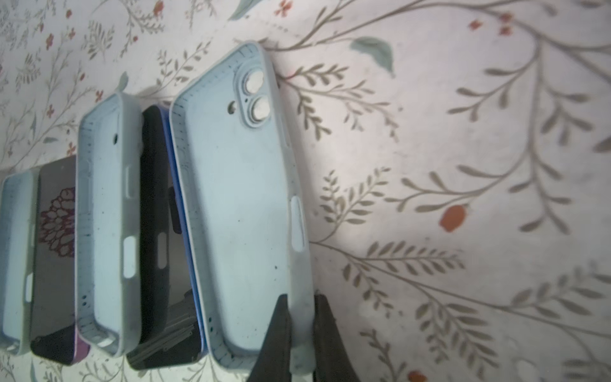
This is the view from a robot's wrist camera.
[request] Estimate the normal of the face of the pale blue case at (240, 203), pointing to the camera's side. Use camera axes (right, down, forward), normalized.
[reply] x=-0.38, y=-0.06, z=-0.92
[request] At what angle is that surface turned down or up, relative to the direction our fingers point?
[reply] up by 32°
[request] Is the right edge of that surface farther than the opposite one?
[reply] no
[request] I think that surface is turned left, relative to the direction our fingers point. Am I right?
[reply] yes
